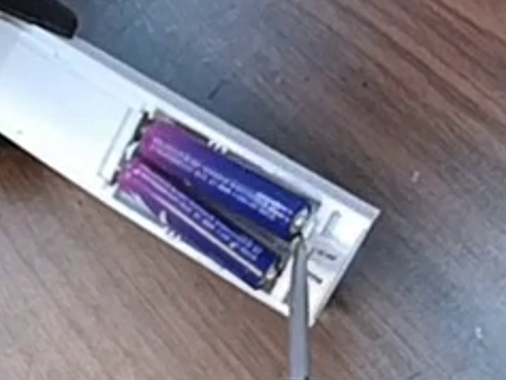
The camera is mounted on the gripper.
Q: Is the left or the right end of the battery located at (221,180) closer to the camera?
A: The right end
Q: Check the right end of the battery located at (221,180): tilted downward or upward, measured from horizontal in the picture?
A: Downward
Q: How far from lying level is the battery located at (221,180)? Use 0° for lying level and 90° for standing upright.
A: 4 degrees
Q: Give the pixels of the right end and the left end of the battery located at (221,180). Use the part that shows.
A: (303,227) and (140,133)
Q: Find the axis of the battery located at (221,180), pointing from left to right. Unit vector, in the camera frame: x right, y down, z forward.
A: x=0.85, y=0.49, z=-0.21
